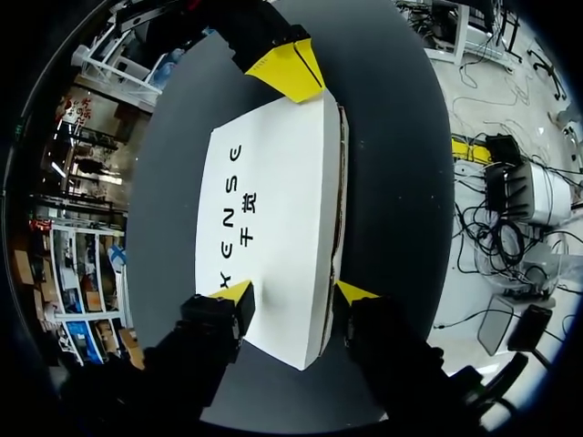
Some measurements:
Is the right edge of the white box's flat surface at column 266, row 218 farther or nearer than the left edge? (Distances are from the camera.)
Nearer.

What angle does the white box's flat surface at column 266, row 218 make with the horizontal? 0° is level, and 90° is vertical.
8°.

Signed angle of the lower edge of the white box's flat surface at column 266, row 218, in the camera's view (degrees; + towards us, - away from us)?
6

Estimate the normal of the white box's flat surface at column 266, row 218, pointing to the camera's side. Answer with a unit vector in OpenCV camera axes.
(-0.57, -0.08, -0.82)

